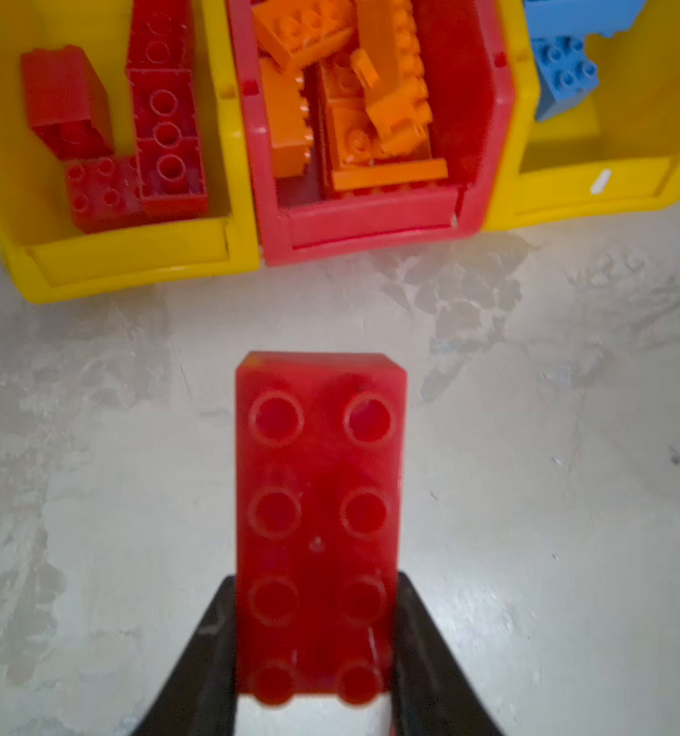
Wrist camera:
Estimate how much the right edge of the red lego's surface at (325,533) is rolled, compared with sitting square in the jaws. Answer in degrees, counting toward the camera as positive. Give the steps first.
Normal (right, down, forward): [0.11, 0.11, -0.99]
Line between the fingertips: [1.00, 0.00, 0.08]
Result: -2
